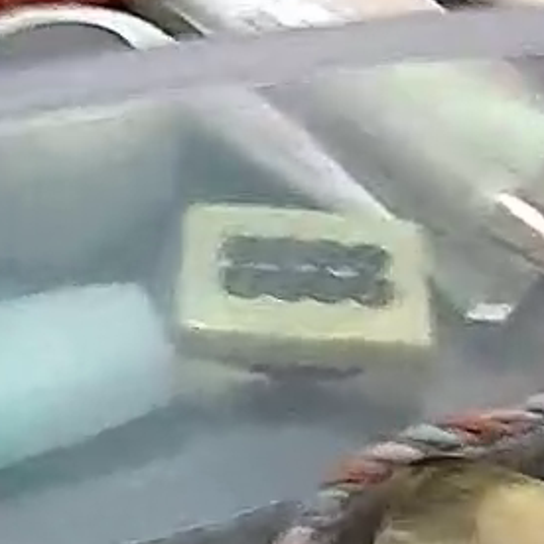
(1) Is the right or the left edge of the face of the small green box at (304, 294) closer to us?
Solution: The left edge.
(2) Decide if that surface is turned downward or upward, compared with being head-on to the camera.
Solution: Downward.
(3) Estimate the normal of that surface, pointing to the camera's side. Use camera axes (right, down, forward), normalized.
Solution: (0.35, 0.69, -0.63)
